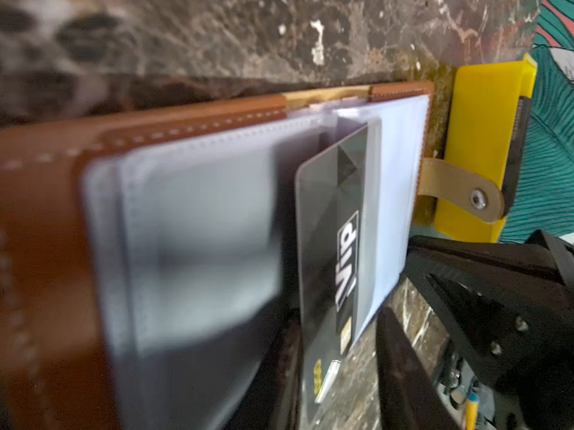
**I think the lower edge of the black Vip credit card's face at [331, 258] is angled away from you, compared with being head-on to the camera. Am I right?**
yes

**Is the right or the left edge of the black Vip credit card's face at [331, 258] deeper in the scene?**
right

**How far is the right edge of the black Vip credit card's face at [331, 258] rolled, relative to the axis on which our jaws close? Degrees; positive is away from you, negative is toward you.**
57

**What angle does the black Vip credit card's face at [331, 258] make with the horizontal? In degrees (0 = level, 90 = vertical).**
5°

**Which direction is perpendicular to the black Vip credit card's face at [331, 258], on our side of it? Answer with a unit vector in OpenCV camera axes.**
[0.76, 0.28, -0.58]

